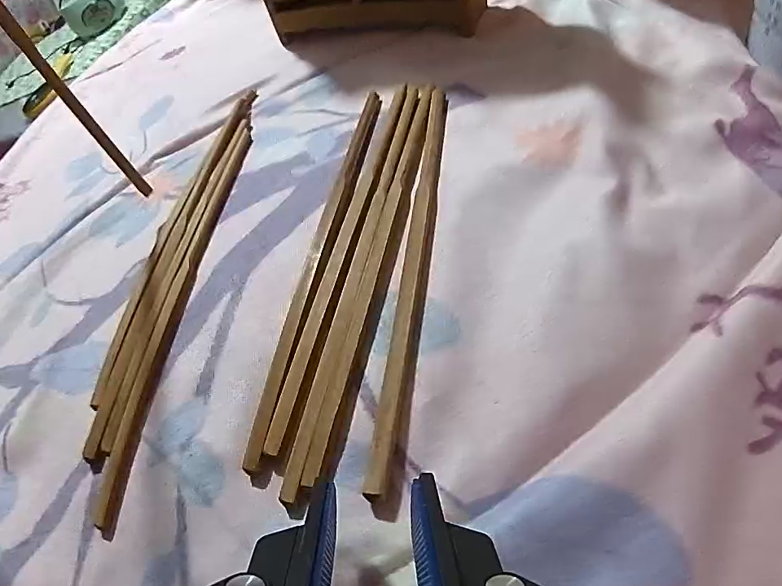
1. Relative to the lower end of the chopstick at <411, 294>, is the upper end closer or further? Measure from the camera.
further
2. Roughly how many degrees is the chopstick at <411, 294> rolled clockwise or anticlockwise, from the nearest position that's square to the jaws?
13 degrees clockwise
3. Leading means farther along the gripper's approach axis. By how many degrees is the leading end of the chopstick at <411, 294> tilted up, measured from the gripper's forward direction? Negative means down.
49
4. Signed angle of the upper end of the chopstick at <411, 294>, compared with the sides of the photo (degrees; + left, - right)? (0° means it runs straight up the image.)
-9
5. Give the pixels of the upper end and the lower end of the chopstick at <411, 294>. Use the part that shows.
<443, 90> and <375, 499>
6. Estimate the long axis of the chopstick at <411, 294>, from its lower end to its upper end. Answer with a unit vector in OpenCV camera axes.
x=0.15, y=-0.81, z=0.57
